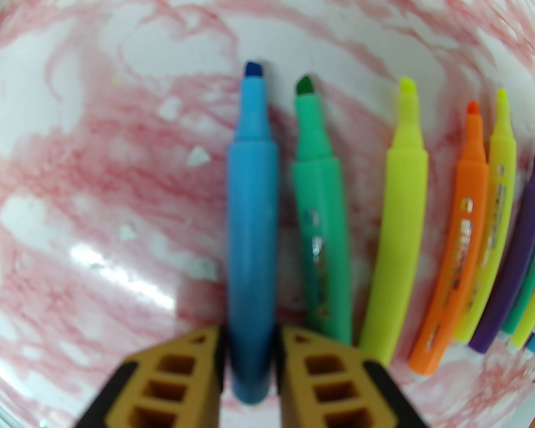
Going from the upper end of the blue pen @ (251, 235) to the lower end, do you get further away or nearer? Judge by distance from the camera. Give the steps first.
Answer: Ends: lower (249, 404); upper (253, 62)
Axis, upper to lower (right, down, forward): x=-0.01, y=1.00, z=0.09
Result: Further away.
